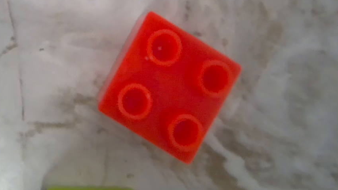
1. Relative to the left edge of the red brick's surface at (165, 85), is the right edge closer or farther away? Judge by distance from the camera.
farther away
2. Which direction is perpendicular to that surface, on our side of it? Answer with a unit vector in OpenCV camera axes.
x=0.23, y=0.15, z=-0.96
